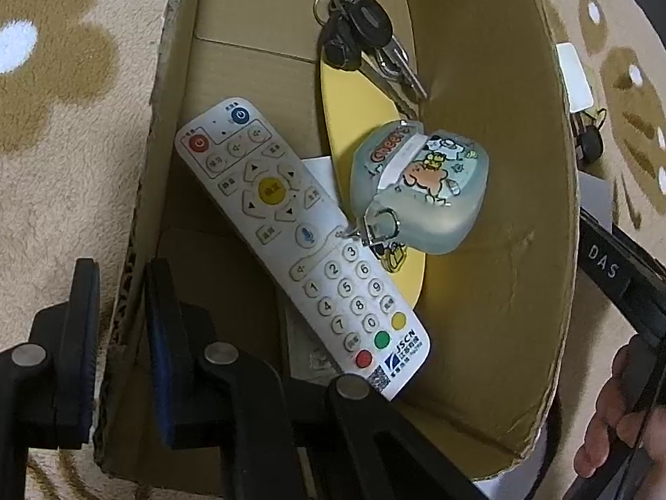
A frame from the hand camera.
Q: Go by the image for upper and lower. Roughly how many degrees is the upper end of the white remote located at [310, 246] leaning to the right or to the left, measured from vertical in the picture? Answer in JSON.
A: {"direction": "left", "degrees": 37}
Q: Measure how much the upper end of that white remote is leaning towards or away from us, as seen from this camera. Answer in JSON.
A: {"direction": "towards", "degrees": 6}
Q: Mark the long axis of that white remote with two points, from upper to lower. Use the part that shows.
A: [201, 111] and [407, 385]
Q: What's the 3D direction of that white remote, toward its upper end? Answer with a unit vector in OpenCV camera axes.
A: (-0.61, -0.78, -0.13)
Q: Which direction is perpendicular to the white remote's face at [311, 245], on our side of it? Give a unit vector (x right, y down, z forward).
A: (0.41, -0.18, -0.90)
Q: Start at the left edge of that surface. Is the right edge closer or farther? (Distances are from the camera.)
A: Farther
